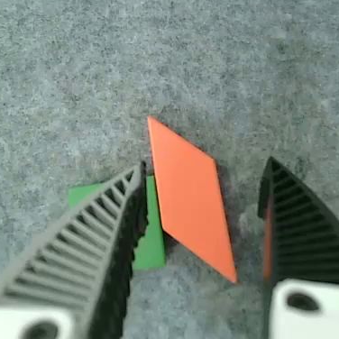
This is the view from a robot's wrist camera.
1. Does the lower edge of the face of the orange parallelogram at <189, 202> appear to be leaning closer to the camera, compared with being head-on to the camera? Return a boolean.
True
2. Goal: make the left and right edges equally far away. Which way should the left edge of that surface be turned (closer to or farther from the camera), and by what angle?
Turn it closer to the camera by 4 degrees
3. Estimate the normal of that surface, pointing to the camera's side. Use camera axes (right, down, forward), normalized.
(-0.12, -0.22, -0.97)
